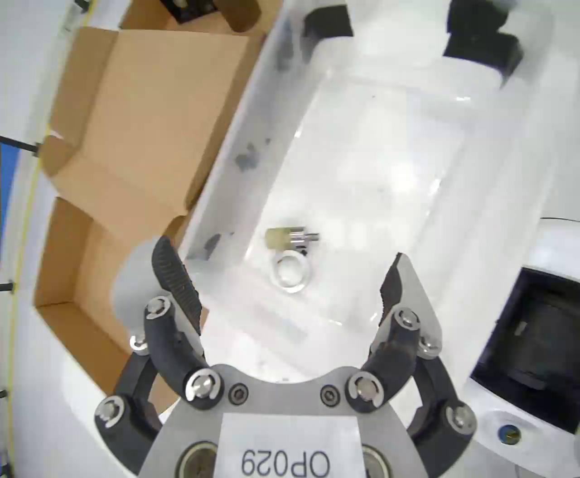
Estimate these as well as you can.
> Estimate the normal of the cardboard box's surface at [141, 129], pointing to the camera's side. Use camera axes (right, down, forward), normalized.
[-0.30, -0.01, -0.95]
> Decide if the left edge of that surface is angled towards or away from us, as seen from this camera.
Away.
